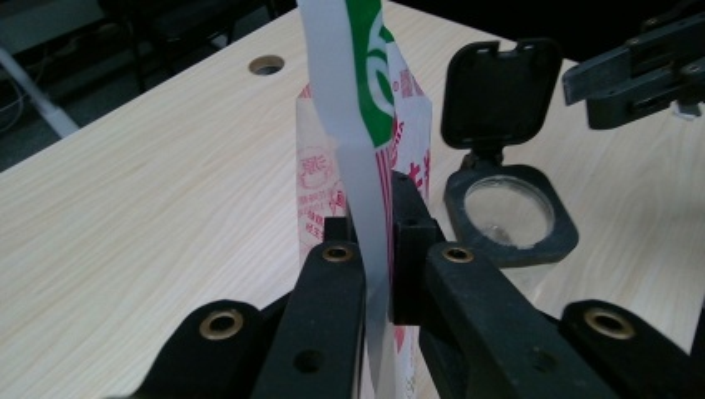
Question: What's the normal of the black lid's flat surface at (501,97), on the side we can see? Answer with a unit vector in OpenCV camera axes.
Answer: [0.11, 0.67, -0.74]

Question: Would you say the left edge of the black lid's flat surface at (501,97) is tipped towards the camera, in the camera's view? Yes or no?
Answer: yes

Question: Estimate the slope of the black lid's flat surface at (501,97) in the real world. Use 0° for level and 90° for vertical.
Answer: 79°

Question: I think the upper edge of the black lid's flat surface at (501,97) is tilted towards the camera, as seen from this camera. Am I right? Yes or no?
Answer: yes

